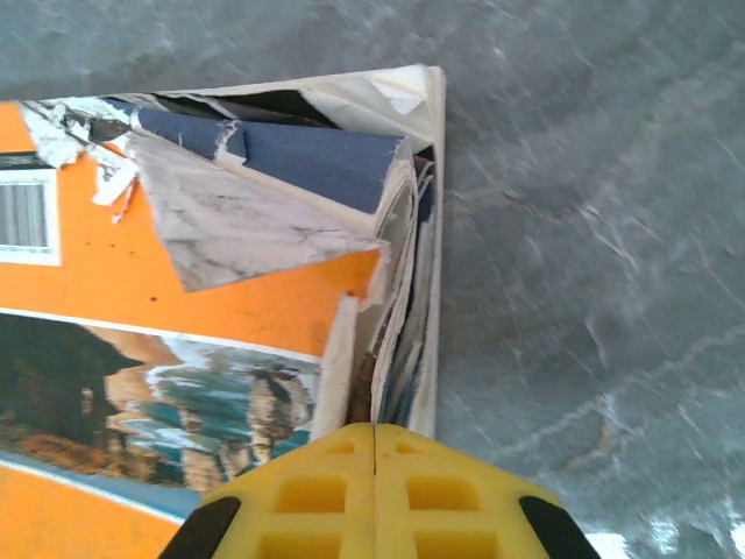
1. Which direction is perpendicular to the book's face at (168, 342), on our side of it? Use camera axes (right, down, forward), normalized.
(-0.31, 0.13, -0.94)
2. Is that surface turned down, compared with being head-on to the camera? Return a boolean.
true
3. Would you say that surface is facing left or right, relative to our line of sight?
left
